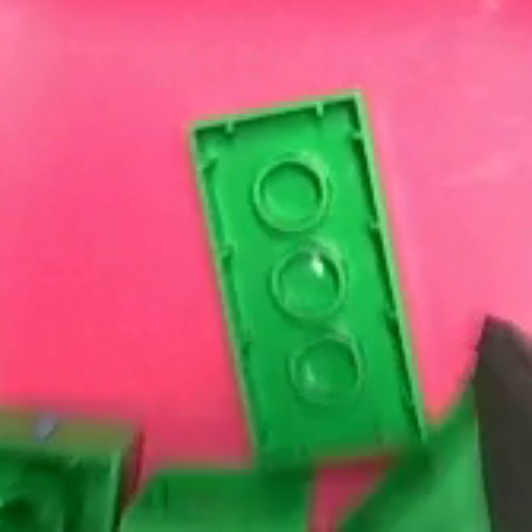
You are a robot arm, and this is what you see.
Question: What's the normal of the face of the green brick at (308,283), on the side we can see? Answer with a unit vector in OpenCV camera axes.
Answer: [-0.09, 0.02, -1.00]

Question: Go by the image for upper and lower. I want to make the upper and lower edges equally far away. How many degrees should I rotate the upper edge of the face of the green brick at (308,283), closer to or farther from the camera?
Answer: turn it farther from the camera by 2 degrees

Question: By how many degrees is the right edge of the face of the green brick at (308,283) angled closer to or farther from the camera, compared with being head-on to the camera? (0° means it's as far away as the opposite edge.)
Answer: closer to the camera by 3 degrees

